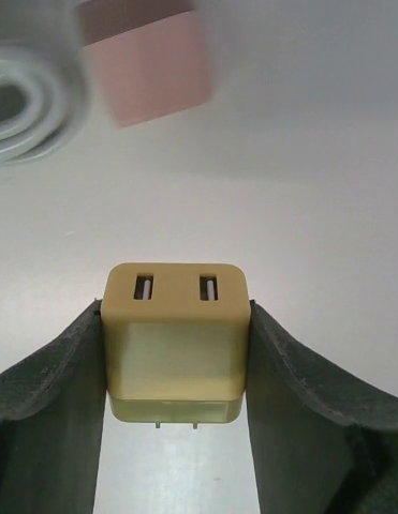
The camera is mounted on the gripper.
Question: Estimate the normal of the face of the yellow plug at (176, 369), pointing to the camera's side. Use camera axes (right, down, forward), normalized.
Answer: [0.03, 0.45, -0.89]

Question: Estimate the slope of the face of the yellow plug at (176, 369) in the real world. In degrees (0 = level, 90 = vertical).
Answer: 7°

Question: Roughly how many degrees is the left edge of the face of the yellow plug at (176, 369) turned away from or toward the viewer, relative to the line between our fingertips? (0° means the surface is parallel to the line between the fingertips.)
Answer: 0°

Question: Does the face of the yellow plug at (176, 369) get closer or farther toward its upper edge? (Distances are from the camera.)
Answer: closer

